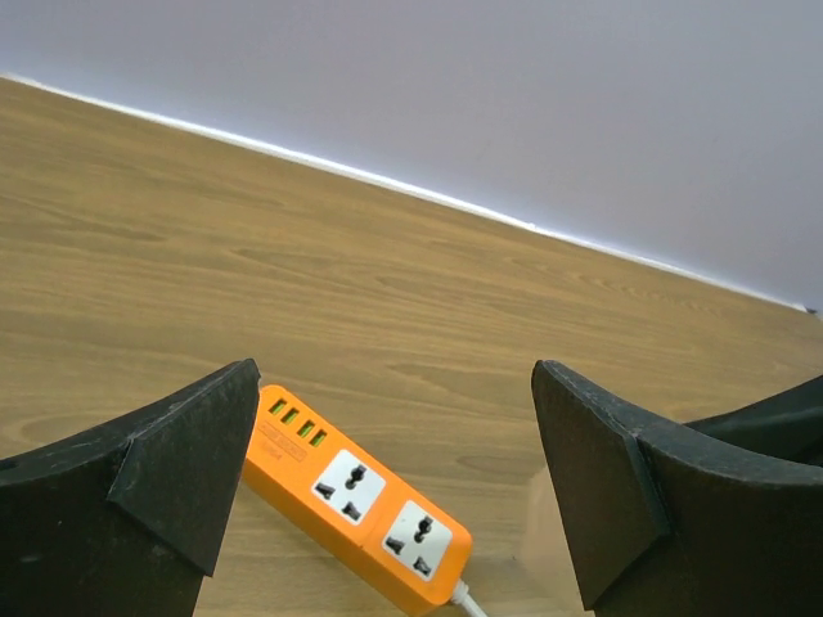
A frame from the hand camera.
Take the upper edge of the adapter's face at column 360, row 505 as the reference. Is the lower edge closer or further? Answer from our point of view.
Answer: closer
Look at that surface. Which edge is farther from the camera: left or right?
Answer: the right edge
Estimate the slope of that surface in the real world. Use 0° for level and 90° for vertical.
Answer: 1°
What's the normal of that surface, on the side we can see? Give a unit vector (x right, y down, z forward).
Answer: (0.37, -0.62, -0.70)
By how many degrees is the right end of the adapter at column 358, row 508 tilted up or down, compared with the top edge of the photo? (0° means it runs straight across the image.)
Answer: down by 40°
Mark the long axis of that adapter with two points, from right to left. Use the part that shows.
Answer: column 486, row 613 and column 242, row 410
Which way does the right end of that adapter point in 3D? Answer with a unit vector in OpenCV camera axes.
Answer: (0.79, 0.61, -0.12)
